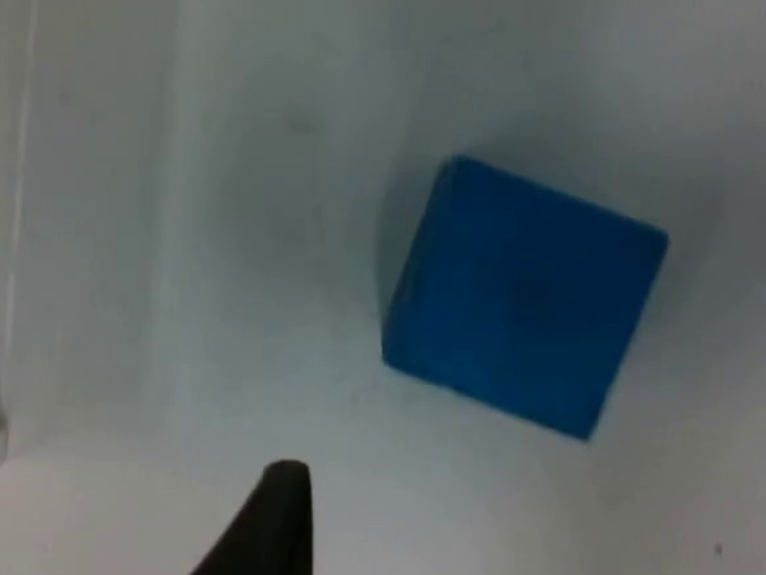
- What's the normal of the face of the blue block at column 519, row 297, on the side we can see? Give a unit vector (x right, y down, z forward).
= x=0.02, y=0.07, z=-1.00
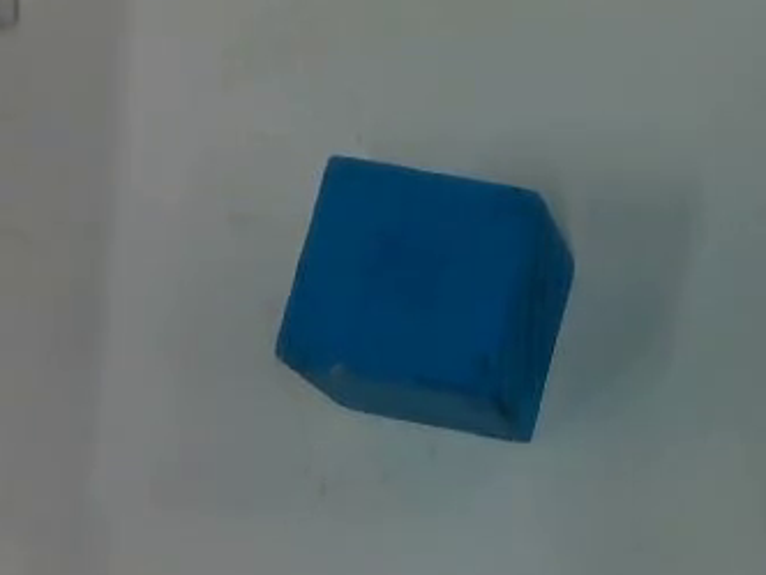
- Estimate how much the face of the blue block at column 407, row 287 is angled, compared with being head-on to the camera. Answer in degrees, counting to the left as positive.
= 16
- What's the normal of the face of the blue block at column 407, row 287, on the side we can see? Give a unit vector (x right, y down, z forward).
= x=-0.28, y=-0.32, z=-0.91
